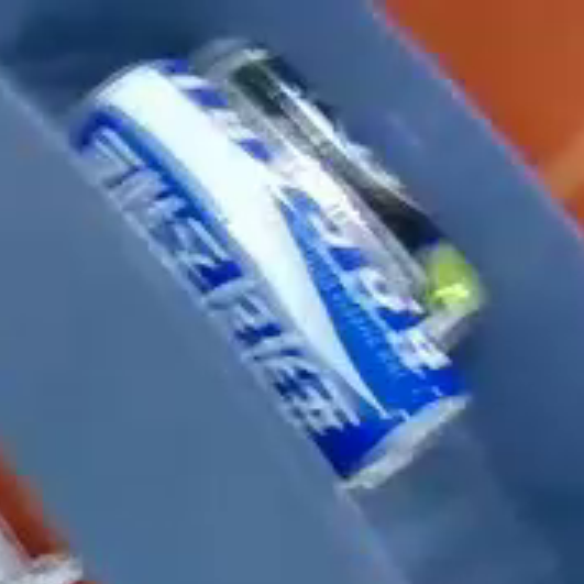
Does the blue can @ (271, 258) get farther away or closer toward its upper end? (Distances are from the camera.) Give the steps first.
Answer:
Ends: upper (105, 83); lower (421, 449)
Axis, lower to upper (right, down, forward): [-0.63, -0.74, 0.22]
Result: farther away
